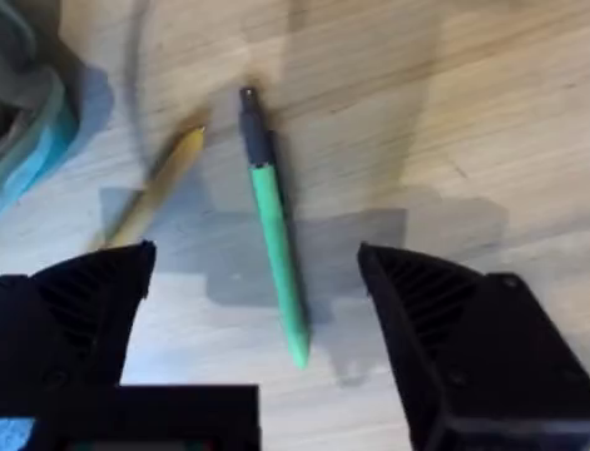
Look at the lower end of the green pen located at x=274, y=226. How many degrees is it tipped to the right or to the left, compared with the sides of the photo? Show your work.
Ends: lower x=303, y=367; upper x=246, y=87
Result: 11° right
